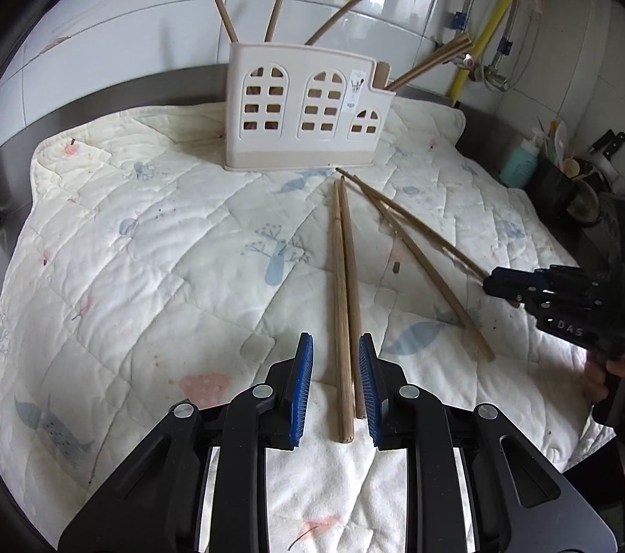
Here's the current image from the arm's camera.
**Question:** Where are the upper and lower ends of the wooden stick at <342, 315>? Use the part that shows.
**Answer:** <335, 186> and <348, 442>

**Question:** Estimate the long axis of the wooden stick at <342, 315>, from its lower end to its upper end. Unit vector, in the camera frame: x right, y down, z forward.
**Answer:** (0.03, -0.76, 0.65)

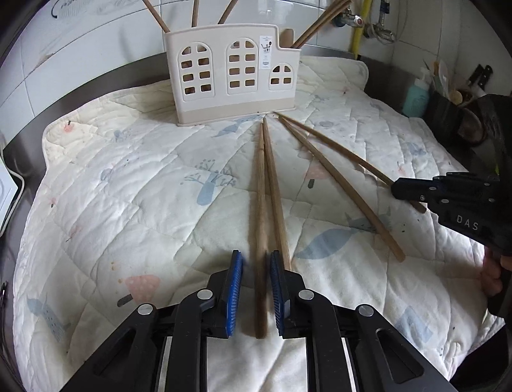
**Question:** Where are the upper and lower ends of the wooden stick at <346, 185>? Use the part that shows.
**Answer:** <279, 118> and <403, 261>

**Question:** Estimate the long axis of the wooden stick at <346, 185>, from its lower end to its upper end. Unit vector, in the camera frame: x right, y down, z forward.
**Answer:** (-0.35, -0.68, 0.64)

